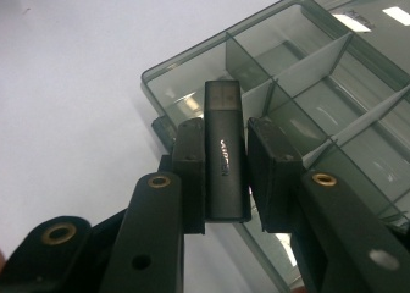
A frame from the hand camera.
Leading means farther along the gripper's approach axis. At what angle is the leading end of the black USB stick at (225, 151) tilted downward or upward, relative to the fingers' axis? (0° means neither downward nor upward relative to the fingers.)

up by 45 degrees

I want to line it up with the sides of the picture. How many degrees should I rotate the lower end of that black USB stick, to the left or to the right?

turn it left by 3 degrees

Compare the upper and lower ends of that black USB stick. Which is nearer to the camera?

lower

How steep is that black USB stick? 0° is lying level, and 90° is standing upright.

4 degrees

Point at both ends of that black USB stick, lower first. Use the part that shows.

(229, 222) and (221, 81)

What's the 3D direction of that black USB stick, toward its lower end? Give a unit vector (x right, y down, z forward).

x=0.01, y=0.89, z=-0.46

